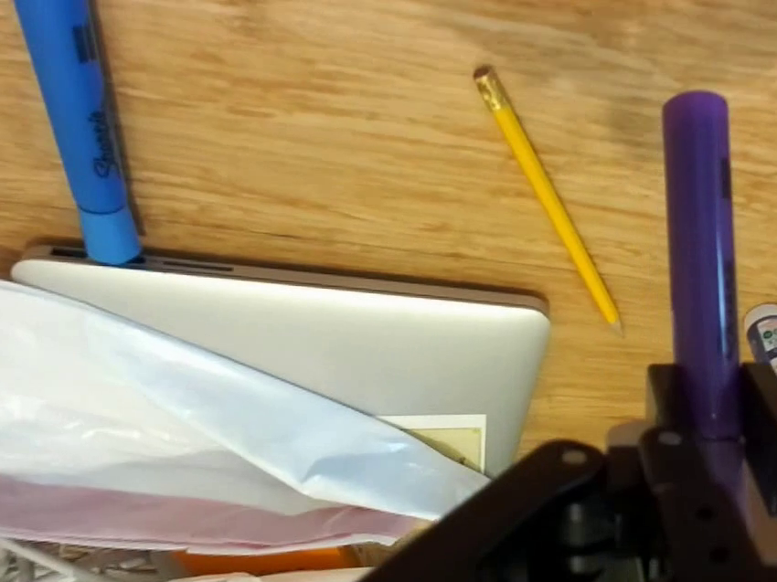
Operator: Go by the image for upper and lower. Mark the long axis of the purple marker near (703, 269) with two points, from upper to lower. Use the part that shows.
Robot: (696, 91) and (710, 440)
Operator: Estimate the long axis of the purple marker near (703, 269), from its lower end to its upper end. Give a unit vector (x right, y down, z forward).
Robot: x=0.00, y=-0.99, z=0.13
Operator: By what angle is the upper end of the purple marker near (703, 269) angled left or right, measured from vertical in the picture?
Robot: 2° left
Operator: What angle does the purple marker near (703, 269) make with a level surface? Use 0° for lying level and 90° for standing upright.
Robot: 50°
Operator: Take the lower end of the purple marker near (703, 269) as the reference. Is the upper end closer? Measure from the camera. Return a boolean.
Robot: False
